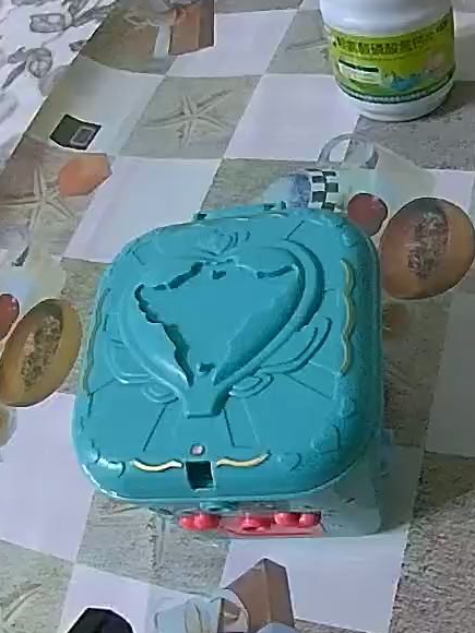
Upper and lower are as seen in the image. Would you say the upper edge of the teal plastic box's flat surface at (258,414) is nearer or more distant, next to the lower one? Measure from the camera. more distant
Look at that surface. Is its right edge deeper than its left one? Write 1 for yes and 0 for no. 0
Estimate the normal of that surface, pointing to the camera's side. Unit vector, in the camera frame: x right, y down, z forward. x=-0.29, y=-0.46, z=-0.84
